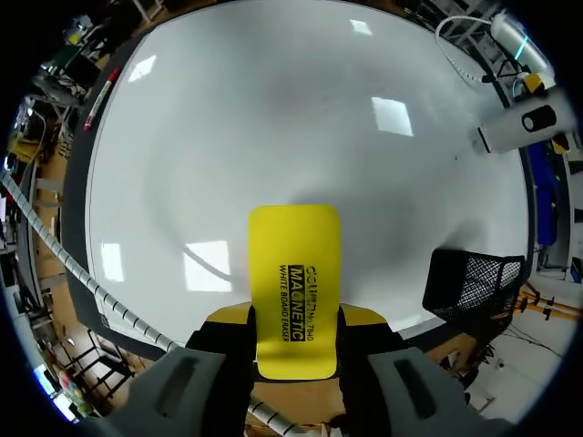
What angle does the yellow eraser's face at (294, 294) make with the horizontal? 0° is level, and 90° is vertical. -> 7 degrees
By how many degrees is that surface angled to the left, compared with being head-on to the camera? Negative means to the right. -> 2
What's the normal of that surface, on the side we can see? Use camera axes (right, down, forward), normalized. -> (-0.05, -0.11, -0.99)
